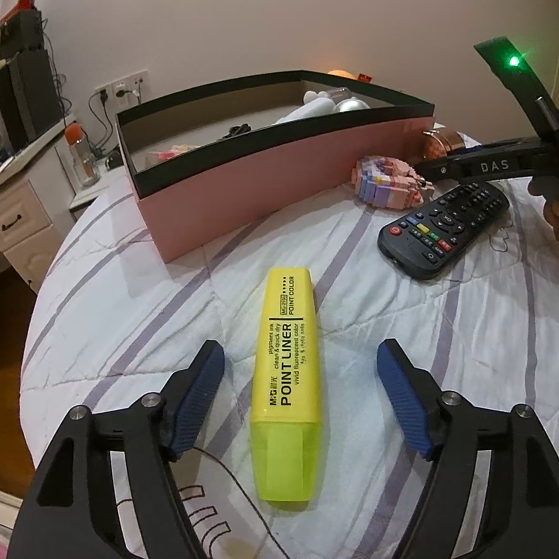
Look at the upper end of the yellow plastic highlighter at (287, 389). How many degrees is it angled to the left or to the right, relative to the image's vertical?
1° to the right
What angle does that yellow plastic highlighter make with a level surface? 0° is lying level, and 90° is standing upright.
1°
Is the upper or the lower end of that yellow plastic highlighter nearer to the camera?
the lower end
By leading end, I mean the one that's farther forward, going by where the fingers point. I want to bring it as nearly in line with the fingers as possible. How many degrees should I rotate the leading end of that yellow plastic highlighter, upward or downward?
turn it 33° downward
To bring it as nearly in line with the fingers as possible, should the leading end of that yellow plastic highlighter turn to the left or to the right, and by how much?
0°
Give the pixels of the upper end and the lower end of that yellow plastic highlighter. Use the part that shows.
(289, 267) and (286, 508)
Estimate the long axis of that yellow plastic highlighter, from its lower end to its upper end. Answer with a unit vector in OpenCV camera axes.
(0.04, -0.76, 0.65)
